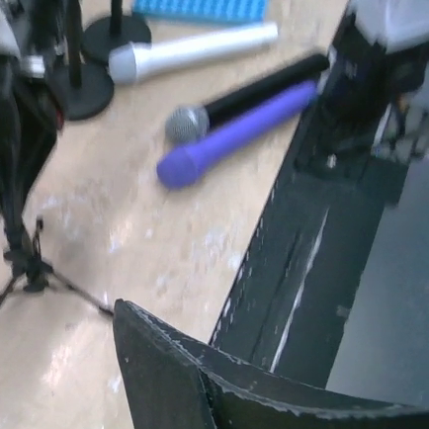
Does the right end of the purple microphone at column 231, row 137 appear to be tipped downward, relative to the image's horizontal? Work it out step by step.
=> Ends: right column 317, row 85; left column 160, row 180
Result: no
